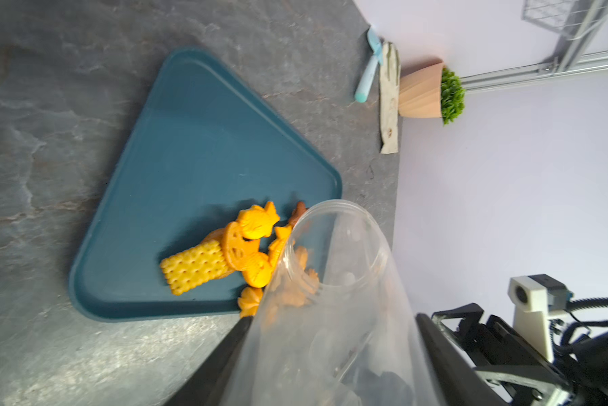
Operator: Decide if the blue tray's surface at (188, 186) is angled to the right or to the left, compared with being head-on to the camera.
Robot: right
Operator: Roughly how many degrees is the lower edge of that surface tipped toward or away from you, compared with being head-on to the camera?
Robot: away by 3 degrees
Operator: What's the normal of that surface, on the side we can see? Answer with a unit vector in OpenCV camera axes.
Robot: x=0.76, y=0.10, z=-0.64
